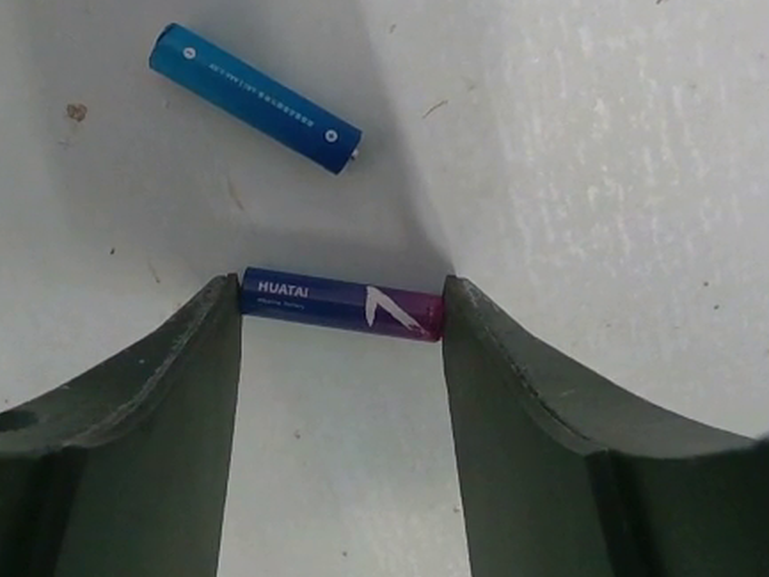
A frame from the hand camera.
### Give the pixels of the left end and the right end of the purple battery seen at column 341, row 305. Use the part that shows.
column 240, row 289 and column 443, row 321

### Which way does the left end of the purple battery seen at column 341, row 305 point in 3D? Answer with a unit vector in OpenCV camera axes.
(-0.99, -0.16, -0.06)

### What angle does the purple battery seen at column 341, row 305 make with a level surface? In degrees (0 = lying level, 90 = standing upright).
3 degrees.

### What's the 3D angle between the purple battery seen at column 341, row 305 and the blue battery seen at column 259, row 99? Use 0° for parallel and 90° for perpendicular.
22 degrees.

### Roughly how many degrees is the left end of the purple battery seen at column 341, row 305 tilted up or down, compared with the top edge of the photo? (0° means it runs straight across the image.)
Up by 9 degrees.

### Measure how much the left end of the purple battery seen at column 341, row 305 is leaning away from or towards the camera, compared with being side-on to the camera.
0 degrees.

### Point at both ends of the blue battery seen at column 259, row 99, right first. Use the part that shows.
column 355, row 156 and column 157, row 39

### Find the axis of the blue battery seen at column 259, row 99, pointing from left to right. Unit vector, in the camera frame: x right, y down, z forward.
(0.85, 0.48, 0.22)

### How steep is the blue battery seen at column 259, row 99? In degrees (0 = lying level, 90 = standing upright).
0 degrees.

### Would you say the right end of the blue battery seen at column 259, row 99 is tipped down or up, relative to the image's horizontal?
Down.

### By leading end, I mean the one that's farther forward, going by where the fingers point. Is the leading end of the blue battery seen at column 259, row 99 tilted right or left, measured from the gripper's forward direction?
Left.

